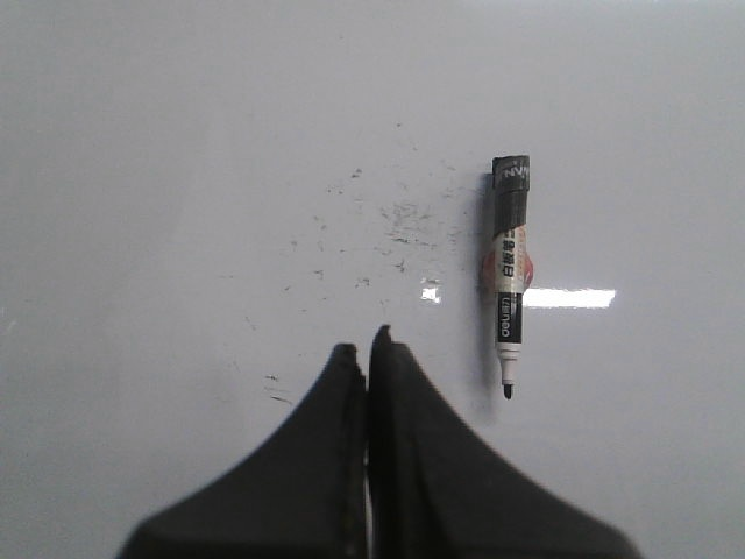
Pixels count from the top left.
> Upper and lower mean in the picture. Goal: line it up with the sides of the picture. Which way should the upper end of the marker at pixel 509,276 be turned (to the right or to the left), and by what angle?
turn it 1° to the left
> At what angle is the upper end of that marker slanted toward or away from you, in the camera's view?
6° away from me
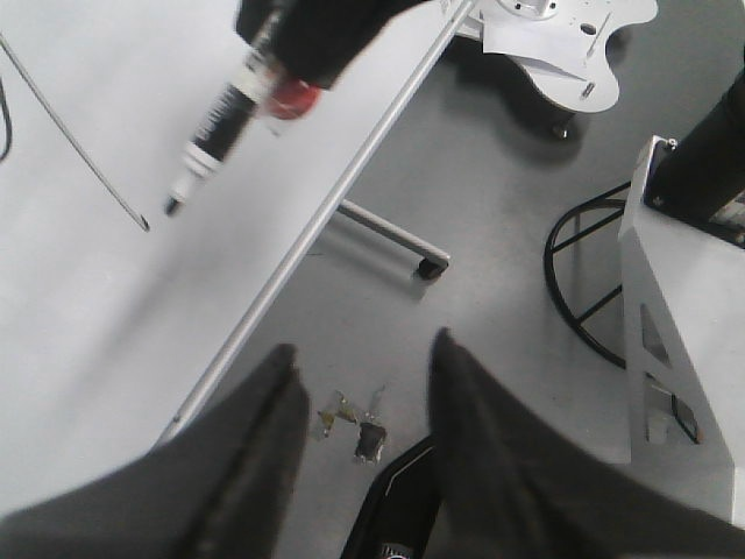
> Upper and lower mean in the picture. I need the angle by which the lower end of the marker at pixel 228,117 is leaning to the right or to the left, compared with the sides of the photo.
31° to the left
